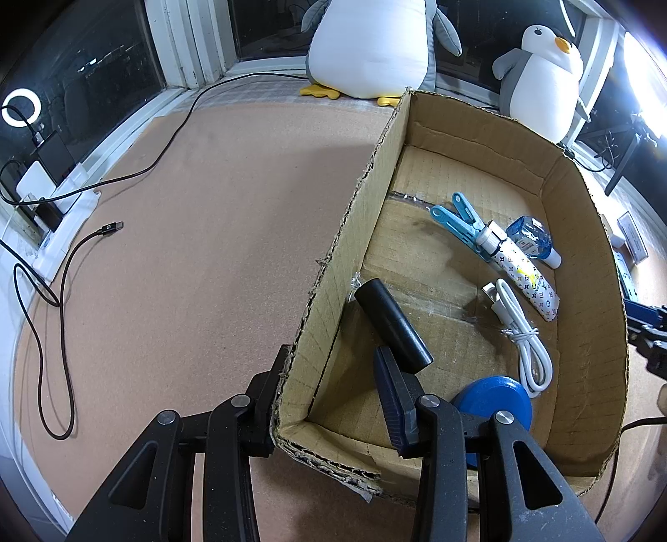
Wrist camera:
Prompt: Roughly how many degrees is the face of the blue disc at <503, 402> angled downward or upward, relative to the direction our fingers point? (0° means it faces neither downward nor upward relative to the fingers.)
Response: 39 degrees up

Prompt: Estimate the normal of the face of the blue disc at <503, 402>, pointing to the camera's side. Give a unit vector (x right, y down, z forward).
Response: [-0.09, -0.45, -0.89]

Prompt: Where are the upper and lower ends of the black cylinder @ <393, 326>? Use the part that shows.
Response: <364, 283> and <421, 369>

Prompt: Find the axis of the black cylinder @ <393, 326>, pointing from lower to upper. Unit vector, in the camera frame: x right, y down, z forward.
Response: [-0.50, -0.76, 0.41]

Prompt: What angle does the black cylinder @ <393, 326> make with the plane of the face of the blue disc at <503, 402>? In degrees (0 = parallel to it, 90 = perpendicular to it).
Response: 1 degree

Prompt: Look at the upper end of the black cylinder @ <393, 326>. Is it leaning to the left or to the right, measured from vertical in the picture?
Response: left

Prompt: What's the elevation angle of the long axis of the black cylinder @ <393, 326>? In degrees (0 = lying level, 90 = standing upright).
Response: 1 degree

